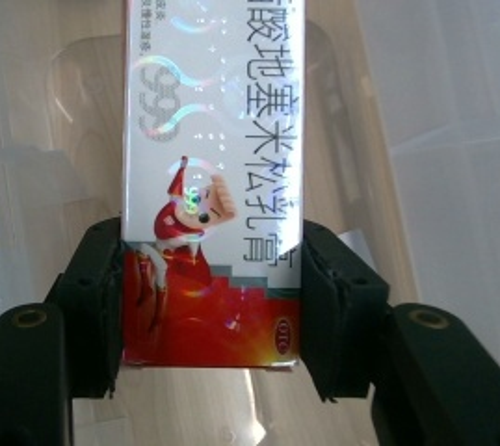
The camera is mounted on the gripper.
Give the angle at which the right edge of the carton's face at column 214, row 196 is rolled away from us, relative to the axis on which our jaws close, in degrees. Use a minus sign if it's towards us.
-2
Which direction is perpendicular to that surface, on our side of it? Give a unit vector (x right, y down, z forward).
x=0.16, y=-0.02, z=-0.99
